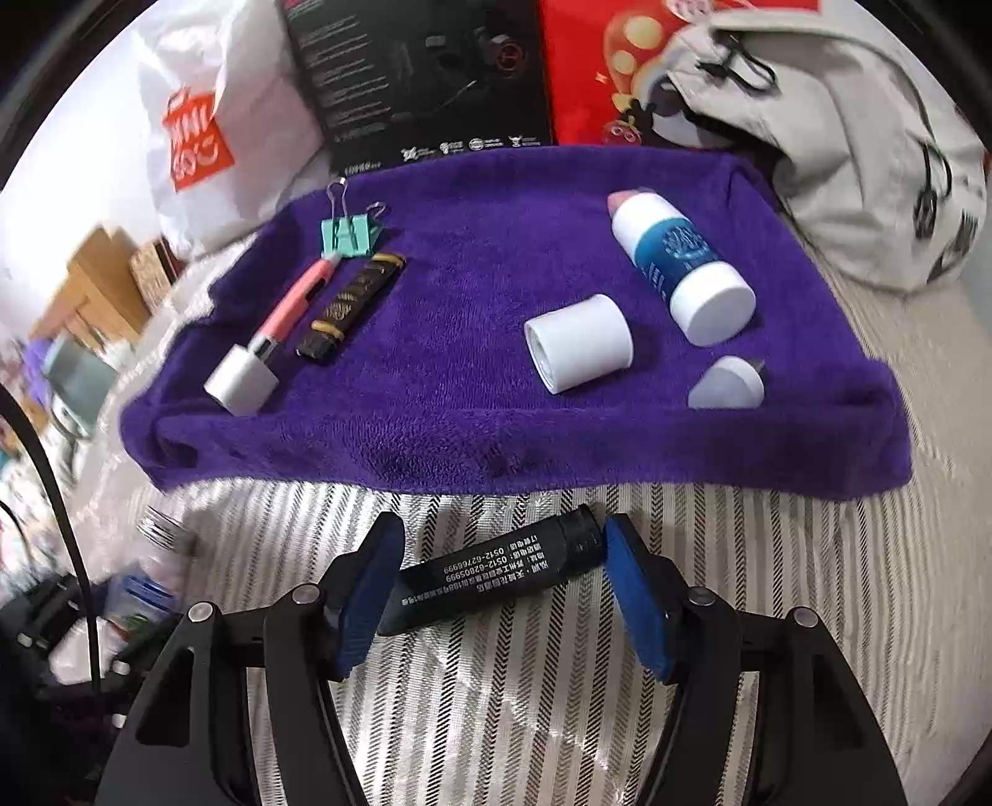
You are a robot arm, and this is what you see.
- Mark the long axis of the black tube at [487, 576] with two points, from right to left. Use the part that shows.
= [600, 530] and [370, 613]
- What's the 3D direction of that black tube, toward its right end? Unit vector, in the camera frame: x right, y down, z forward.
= x=0.93, y=-0.36, z=0.06
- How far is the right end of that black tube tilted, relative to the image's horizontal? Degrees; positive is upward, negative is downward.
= 20
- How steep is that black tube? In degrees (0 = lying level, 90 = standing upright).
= 1 deg.
